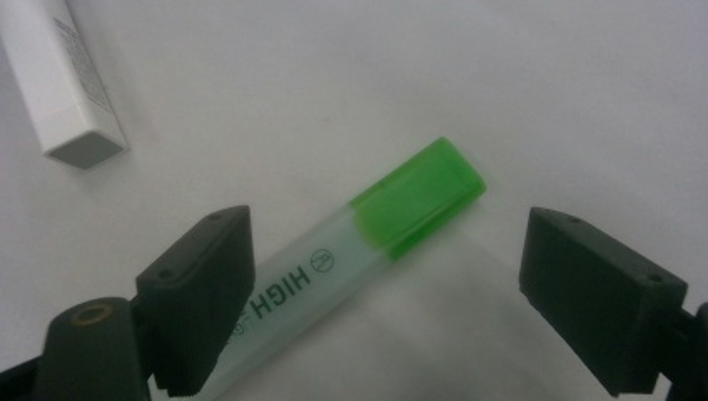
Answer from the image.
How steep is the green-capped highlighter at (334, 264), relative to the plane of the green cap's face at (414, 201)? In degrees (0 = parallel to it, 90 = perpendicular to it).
1°.
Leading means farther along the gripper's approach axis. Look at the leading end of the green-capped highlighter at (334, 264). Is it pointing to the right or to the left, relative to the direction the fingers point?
Right.
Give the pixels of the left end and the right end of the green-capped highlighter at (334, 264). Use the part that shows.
(189, 389) and (460, 154)
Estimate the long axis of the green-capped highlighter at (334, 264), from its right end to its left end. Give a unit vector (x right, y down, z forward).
(-0.76, 0.64, -0.13)
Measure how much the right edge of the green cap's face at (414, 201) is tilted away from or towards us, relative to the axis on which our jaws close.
Towards by 2°.
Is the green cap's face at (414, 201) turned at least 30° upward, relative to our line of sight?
No.
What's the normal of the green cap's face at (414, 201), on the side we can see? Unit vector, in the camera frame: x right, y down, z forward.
(-0.02, -0.25, -0.97)
